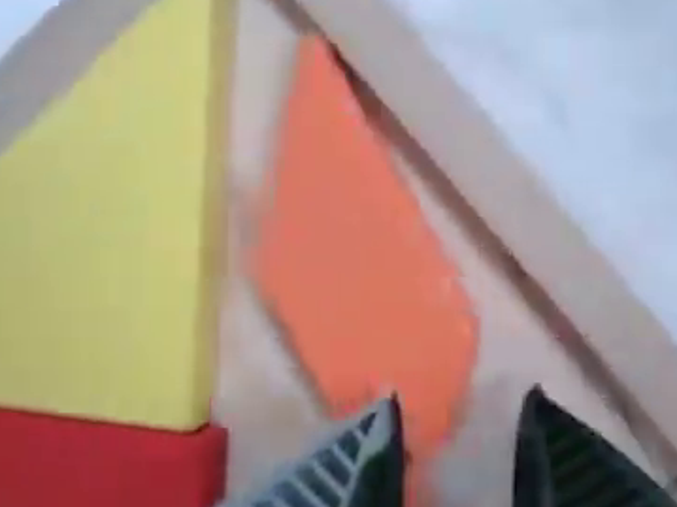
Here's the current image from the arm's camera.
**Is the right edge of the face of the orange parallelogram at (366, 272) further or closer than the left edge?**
Closer.

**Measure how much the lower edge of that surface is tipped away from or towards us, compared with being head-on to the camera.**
Away from us by 6 deg.

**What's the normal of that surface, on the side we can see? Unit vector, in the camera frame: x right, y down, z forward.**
(-0.22, 0.08, -0.97)

